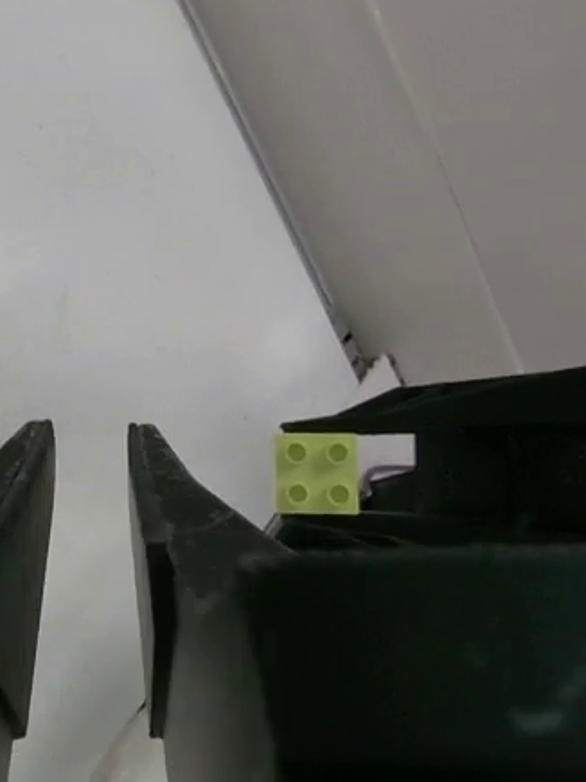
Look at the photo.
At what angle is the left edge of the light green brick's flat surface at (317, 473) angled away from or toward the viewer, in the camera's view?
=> 9 degrees toward the viewer
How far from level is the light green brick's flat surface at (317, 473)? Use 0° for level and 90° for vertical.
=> 52 degrees
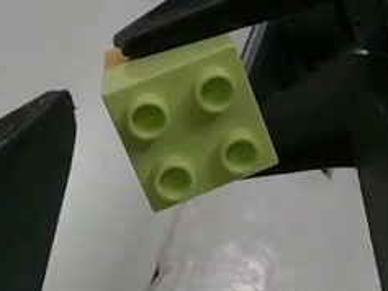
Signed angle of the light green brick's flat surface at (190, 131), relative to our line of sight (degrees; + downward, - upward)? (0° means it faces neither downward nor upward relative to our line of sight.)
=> 18
